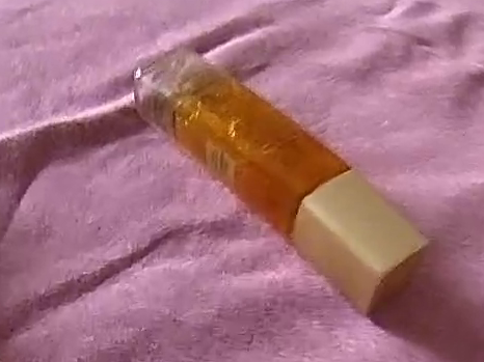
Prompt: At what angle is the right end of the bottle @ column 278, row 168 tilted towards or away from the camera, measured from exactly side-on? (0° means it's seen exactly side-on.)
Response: 27 degrees towards.

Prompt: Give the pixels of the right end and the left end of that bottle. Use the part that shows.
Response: column 401, row 288 and column 141, row 64

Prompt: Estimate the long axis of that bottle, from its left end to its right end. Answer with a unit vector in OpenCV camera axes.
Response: (0.66, 0.60, -0.45)

